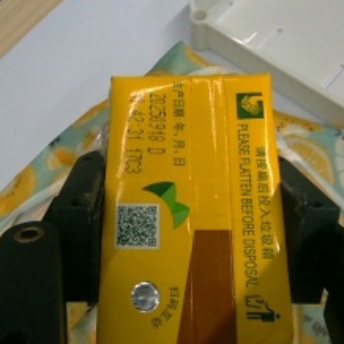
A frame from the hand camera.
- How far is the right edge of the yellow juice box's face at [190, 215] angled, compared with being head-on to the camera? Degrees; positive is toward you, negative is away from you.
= -4
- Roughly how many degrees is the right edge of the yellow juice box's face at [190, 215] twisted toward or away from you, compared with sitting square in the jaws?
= toward by 2 degrees
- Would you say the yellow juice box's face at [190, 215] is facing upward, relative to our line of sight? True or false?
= true
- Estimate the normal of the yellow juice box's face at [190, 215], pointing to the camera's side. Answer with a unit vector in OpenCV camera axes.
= [0.02, -0.26, -0.96]
